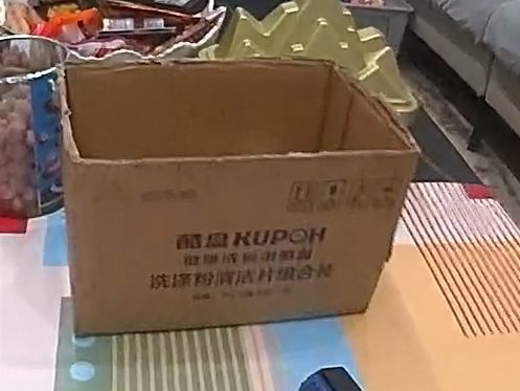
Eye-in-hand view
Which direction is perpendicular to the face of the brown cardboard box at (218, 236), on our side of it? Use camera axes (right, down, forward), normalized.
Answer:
x=0.28, y=0.57, z=-0.78
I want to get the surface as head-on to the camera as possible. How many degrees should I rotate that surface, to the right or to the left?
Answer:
turn it to the left by 16°
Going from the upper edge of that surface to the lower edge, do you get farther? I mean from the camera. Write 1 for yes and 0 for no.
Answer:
1
